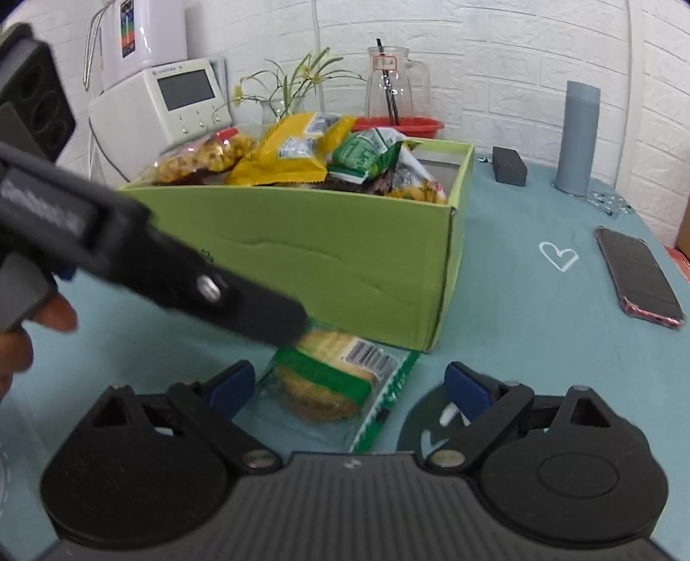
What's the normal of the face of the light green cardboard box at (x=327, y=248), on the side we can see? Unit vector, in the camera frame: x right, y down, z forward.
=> x=-0.44, y=0.54, z=-0.72
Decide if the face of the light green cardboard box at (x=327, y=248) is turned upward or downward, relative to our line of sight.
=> Downward.
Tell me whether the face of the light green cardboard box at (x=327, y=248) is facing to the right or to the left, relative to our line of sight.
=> To the left.
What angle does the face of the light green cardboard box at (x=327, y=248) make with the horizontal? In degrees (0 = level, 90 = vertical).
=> 89°.
